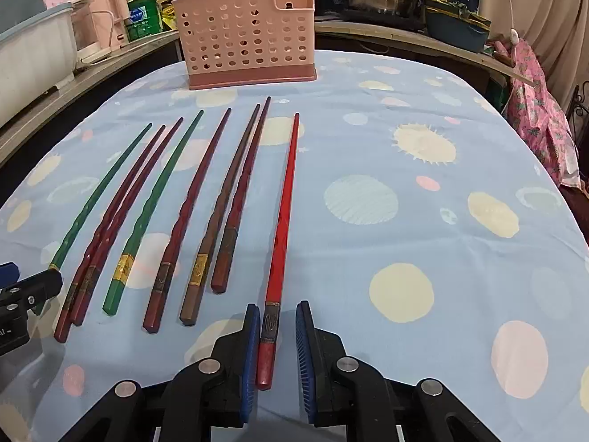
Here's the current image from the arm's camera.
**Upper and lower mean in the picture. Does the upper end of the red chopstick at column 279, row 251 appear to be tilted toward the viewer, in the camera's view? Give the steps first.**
Ends: upper column 297, row 113; lower column 261, row 390
Axis, lower to upper (right, down, forward): x=0.07, y=-0.73, z=0.68
Result: No

